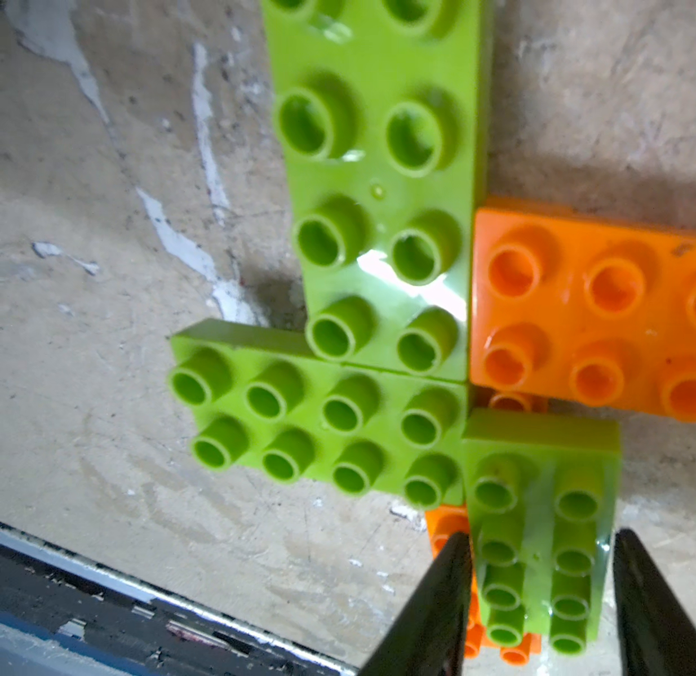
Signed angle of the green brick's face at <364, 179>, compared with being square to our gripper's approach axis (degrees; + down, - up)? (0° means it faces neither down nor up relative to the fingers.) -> -1
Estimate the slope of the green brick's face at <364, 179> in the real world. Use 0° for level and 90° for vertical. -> 0°
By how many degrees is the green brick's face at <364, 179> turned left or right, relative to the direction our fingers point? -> left by 6°
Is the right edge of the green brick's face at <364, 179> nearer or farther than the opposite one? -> nearer
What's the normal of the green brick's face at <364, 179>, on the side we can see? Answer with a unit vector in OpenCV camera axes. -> [-0.50, 0.42, -0.75]
